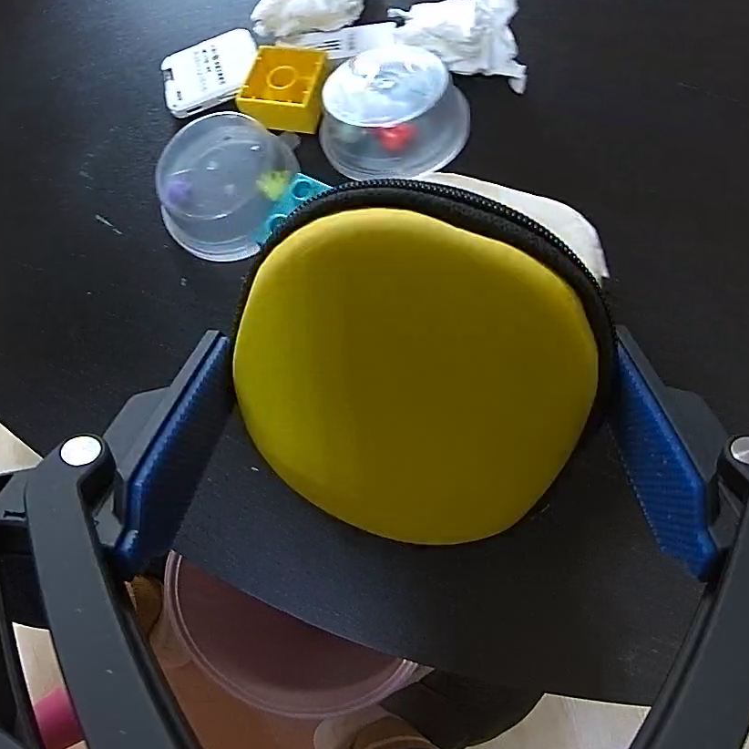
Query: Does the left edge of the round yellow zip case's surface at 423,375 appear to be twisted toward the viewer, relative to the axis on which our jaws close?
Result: No
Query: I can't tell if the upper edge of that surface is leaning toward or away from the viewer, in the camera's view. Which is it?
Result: Toward
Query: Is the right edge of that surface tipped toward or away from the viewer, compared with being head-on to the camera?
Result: Toward
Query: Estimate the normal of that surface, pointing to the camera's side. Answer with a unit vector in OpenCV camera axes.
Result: x=-0.23, y=0.33, z=-0.91
